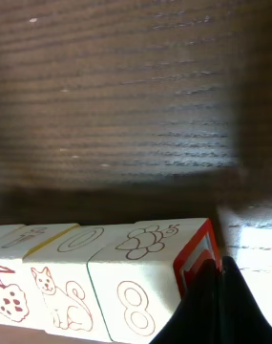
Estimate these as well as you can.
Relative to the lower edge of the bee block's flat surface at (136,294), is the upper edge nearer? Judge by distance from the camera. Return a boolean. True
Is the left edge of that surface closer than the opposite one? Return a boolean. False
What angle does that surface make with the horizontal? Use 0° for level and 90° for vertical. 1 deg
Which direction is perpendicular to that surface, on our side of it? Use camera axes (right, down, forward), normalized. x=-0.47, y=0.31, z=-0.83
